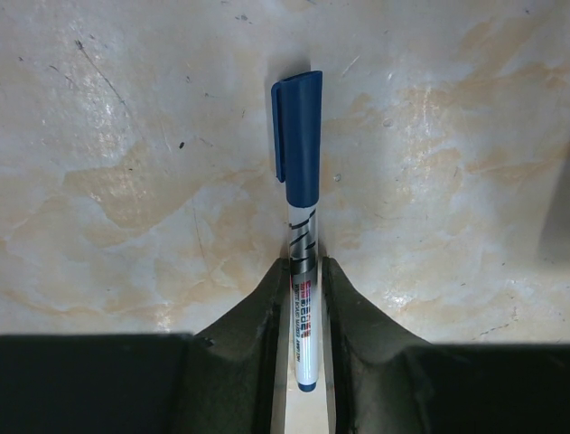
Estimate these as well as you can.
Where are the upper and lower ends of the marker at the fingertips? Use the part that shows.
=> (x=294, y=72) and (x=309, y=391)
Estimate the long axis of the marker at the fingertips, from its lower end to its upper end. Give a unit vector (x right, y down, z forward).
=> [-0.06, -0.88, -0.47]
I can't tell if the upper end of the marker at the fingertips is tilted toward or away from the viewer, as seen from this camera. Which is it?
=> Toward
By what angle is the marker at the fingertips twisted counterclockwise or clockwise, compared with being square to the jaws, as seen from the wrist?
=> 2 degrees CCW
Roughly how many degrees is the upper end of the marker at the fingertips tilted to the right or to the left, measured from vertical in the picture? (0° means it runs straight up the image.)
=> 3 degrees left
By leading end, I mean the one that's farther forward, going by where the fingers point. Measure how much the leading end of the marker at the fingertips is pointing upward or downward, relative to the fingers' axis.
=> 69 degrees up
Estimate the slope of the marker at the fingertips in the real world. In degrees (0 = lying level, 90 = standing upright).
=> 3 degrees
